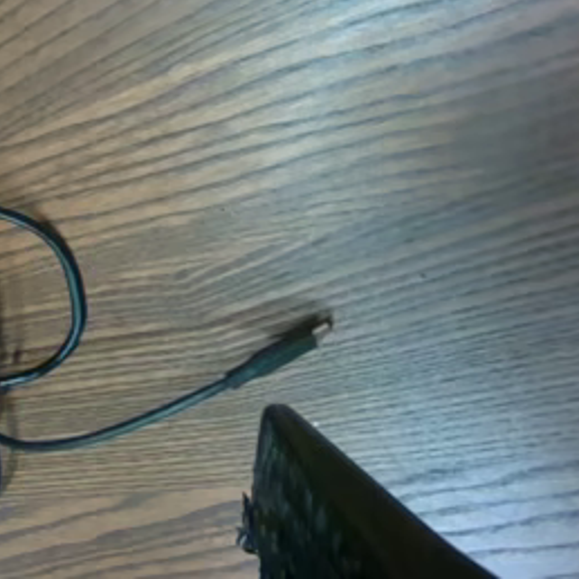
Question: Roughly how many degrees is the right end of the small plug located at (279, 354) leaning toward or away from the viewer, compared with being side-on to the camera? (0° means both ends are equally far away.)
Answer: 25° toward.

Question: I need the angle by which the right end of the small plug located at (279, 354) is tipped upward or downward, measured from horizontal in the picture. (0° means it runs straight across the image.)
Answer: 30° up.

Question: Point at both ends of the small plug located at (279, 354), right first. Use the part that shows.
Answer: (332, 323) and (226, 384)

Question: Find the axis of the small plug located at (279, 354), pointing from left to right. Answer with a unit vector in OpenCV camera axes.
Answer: [0.78, -0.51, -0.36]

